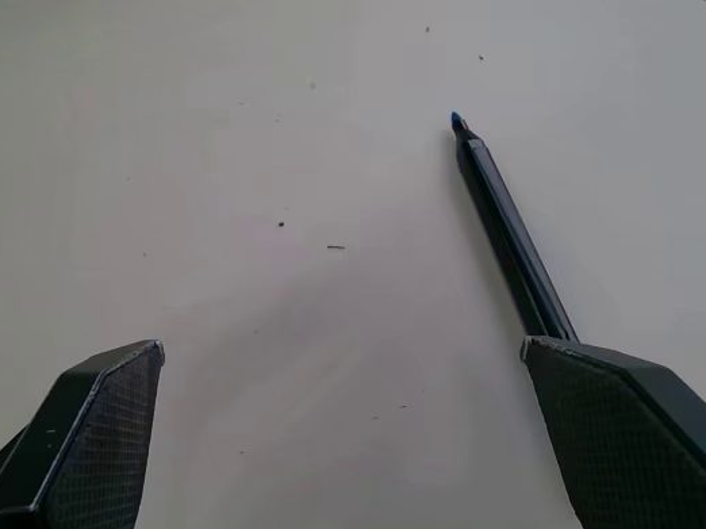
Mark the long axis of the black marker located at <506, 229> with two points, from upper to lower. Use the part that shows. <455, 112> and <556, 347>
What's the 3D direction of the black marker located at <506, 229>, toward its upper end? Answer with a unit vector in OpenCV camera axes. x=-0.21, y=-0.82, z=0.53
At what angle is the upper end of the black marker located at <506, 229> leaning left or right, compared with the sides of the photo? left by 23°
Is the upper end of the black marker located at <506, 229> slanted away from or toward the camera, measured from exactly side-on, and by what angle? away by 32°
